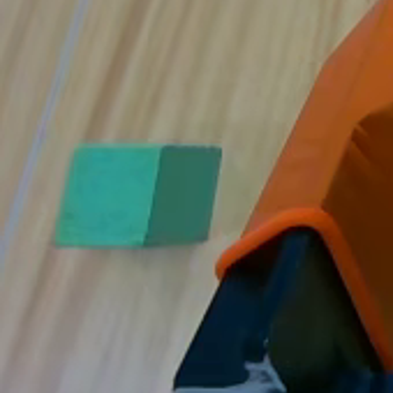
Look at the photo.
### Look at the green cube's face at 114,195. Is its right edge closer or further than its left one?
closer

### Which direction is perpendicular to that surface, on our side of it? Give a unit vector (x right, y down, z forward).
x=-0.56, y=-0.02, z=-0.83

